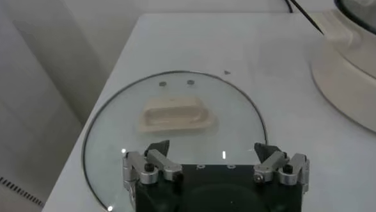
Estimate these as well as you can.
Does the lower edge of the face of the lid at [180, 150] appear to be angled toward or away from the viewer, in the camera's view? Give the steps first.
Normal (right, down, forward): [-0.05, -0.64, -0.77]
Result: Toward the viewer.
